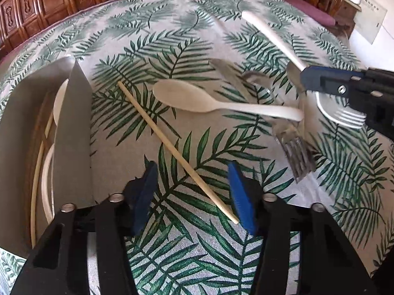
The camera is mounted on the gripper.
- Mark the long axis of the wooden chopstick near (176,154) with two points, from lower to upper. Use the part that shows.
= (238,223) and (119,81)
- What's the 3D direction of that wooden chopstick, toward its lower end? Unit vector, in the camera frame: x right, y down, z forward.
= [0.65, 0.71, -0.28]
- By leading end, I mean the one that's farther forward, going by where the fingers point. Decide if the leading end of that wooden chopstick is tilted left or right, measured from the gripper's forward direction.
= Left
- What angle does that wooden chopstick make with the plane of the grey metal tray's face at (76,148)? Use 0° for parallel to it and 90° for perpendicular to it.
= 23°
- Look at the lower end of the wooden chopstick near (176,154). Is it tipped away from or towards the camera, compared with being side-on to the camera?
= Towards
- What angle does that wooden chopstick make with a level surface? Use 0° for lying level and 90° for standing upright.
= 2°
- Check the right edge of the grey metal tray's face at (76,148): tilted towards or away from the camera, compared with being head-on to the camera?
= Away
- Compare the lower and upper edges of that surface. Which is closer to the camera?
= Lower
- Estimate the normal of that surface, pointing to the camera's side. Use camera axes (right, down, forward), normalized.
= [0.95, -0.26, 0.15]
